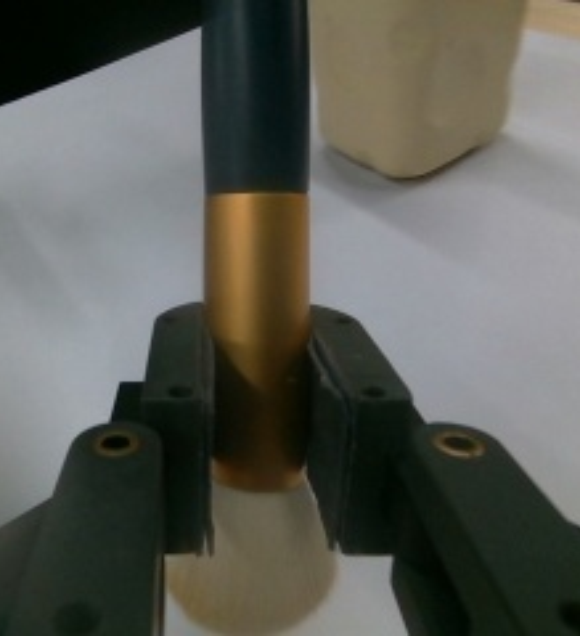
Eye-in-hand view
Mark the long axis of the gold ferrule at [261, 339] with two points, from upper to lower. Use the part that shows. [256, 193] and [265, 489]
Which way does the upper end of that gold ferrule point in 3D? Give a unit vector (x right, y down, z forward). [-0.02, -0.98, -0.21]
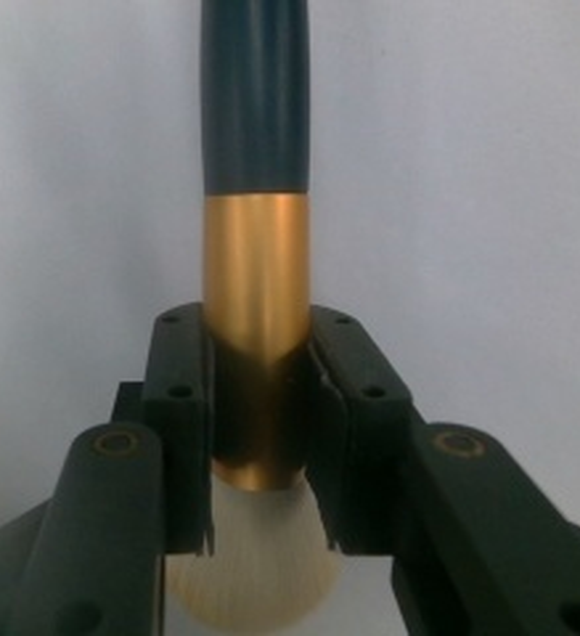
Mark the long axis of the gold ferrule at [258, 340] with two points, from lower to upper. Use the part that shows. [261, 489] and [255, 195]
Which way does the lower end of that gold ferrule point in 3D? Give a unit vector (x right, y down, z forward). [0.00, 0.94, 0.35]
